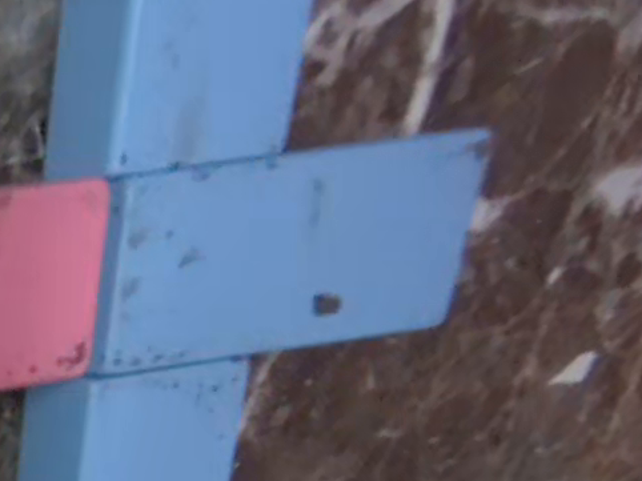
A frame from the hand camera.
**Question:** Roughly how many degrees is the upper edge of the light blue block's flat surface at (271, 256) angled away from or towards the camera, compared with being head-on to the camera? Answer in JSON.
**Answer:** {"direction": "towards", "degrees": 8}

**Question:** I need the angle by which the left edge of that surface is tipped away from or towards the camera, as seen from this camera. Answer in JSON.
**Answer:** {"direction": "towards", "degrees": 49}

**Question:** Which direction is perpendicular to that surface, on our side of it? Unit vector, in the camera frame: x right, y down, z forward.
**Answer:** x=0.76, y=0.09, z=-0.64

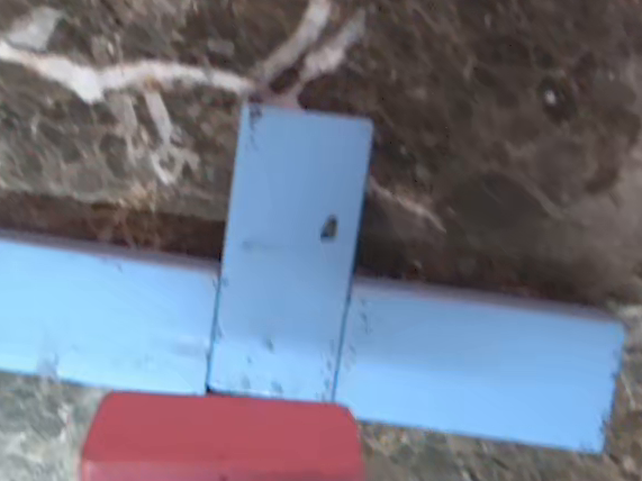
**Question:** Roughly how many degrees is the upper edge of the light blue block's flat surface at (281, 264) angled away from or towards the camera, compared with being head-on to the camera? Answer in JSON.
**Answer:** {"direction": "towards", "degrees": 9}

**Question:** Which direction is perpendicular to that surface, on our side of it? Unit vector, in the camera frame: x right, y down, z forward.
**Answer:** x=0.07, y=0.13, z=-0.99

